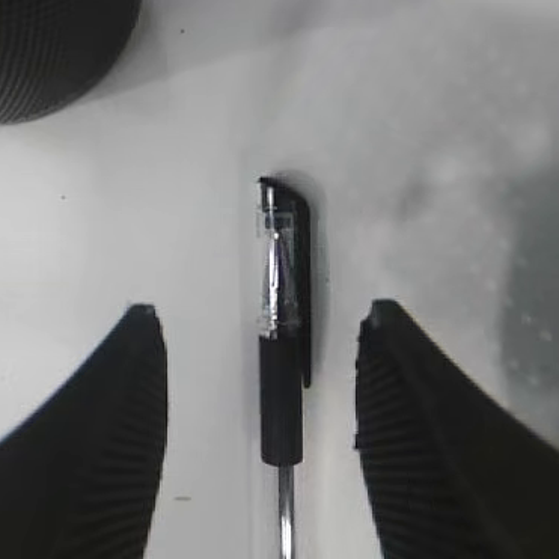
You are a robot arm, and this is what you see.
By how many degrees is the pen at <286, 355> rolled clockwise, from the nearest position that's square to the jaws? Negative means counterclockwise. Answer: 2
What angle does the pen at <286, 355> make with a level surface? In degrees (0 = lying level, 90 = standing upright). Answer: 1 degree
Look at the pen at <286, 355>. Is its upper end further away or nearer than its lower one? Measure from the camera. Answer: nearer
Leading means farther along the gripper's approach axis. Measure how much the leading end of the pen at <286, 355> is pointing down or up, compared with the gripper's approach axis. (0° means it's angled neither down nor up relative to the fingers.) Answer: 65 degrees up
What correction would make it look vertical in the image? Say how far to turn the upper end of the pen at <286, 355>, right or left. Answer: turn it 1 degree left
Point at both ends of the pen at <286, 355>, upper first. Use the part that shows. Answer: <290, 178> and <281, 558>
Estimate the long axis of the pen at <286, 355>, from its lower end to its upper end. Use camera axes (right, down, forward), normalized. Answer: x=0.03, y=-0.99, z=-0.14
